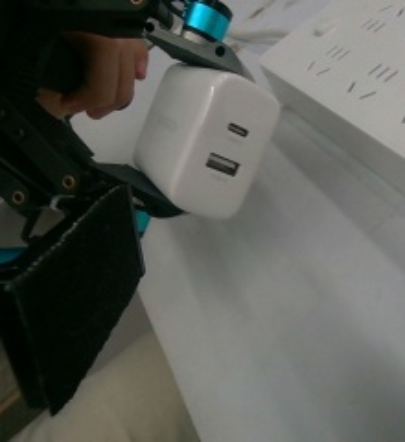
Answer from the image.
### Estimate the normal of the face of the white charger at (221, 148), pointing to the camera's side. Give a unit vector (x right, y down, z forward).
(0.26, 0.35, -0.90)

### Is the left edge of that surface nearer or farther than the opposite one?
nearer

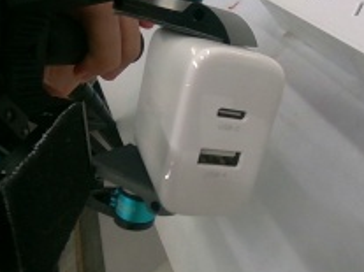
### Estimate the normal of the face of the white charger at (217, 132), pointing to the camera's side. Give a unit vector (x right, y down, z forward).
(0.14, 0.37, -0.92)

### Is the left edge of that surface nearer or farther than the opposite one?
nearer

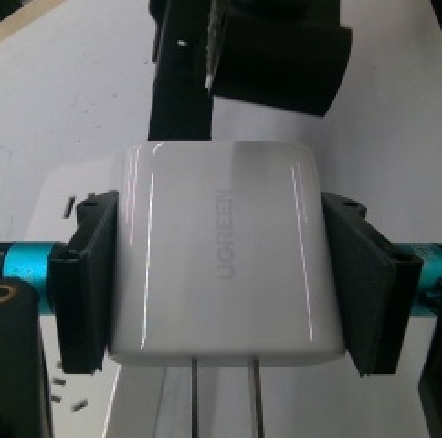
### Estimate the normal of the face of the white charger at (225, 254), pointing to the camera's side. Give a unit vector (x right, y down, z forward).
(0.06, -0.41, -0.91)

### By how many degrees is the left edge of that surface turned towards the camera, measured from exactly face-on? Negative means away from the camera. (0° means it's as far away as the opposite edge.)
5

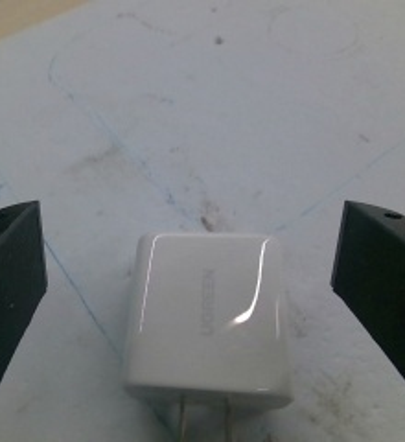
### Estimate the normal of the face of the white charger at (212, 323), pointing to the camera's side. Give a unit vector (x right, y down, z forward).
(0.02, -0.55, -0.83)

